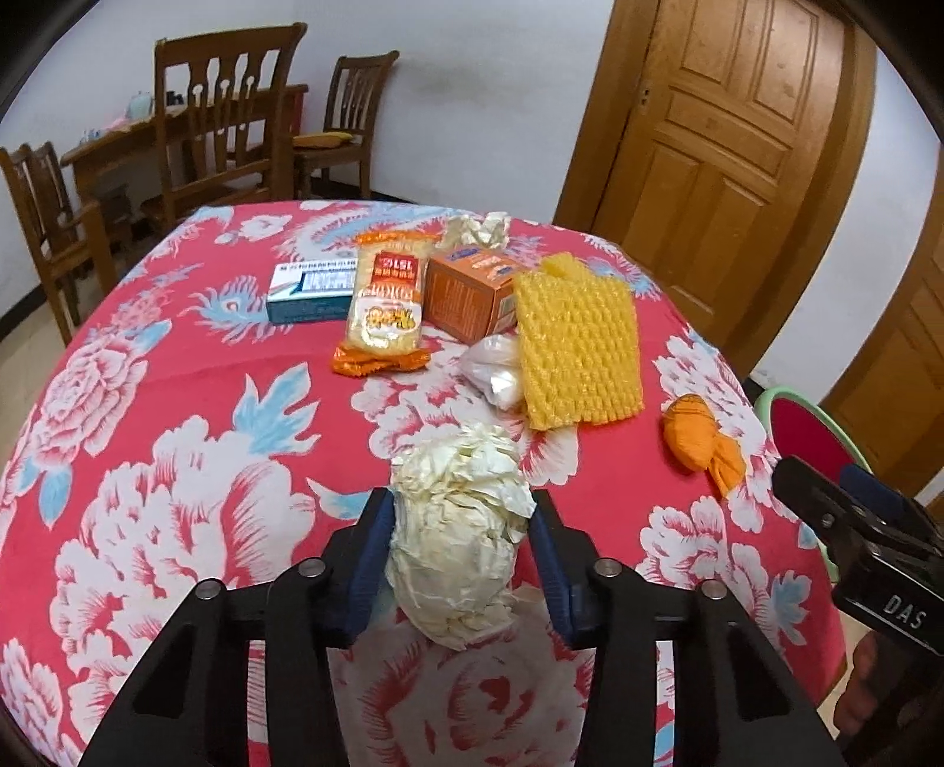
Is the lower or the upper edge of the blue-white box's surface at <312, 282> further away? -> upper
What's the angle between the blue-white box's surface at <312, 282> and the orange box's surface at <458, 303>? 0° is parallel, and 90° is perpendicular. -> 88°
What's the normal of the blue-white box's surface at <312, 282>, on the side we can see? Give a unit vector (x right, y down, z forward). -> x=0.19, y=-0.69, z=-0.70
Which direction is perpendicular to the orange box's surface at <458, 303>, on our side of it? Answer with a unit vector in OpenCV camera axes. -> x=-0.55, y=0.49, z=-0.68
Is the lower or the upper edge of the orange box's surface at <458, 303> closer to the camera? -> upper
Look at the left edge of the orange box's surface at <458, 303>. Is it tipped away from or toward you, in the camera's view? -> away
